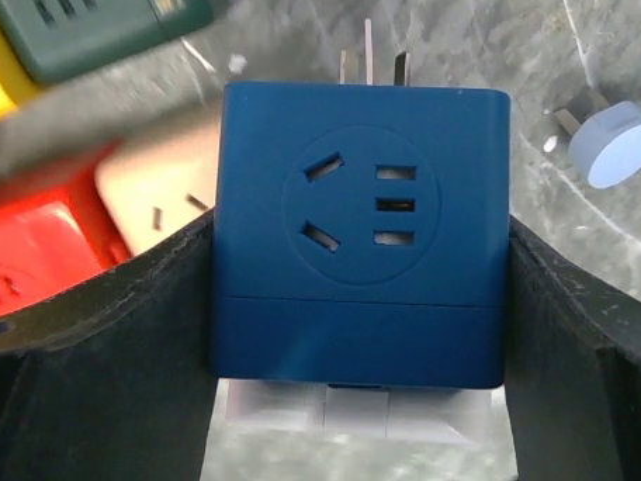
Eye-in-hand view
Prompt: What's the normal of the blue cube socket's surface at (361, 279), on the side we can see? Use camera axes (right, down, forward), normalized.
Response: (-0.14, -0.09, -0.99)

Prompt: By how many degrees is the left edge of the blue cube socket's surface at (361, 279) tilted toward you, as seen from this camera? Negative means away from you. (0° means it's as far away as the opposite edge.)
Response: -4

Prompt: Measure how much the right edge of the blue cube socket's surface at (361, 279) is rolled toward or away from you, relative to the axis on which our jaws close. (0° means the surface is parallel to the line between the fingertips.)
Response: 1 degree toward me

